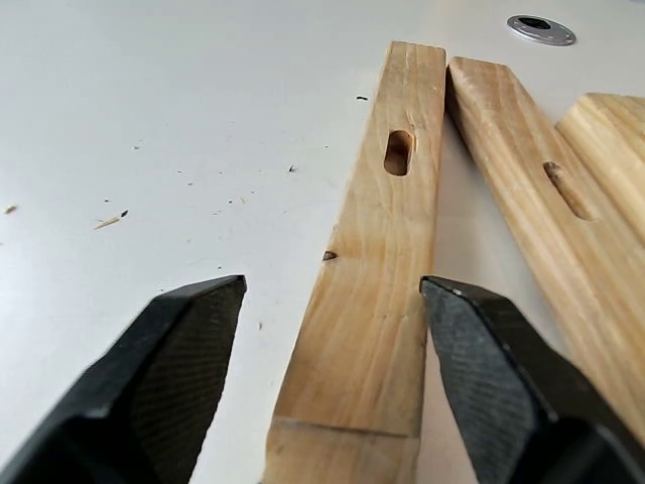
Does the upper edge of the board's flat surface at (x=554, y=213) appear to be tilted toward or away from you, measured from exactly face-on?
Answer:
Away.
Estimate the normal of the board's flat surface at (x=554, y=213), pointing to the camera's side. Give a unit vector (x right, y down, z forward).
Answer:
(0.02, -0.60, -0.80)
